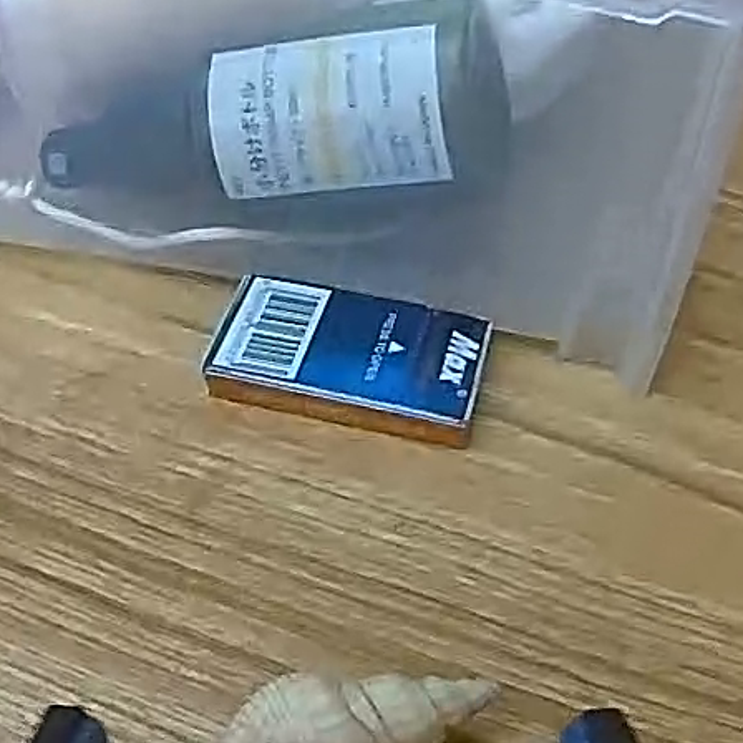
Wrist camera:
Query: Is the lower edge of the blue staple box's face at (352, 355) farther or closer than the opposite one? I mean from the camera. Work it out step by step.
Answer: Normal (right, down, forward): [0.04, -0.68, -0.73]
Result: closer
